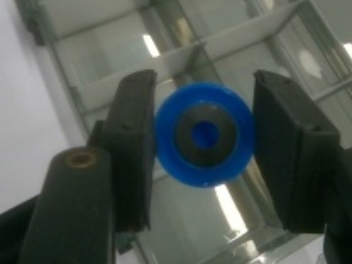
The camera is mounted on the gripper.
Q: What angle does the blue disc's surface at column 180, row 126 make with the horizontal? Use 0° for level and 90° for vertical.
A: 19°.
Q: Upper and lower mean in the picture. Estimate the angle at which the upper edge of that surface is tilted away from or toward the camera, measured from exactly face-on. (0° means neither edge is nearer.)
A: Toward by 5°.
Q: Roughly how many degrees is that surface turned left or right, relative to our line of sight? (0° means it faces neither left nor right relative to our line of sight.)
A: Left by 3°.
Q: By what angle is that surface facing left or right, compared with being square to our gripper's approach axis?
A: Left by 5°.
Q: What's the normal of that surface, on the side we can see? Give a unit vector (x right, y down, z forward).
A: (-0.06, 0.10, -0.99)
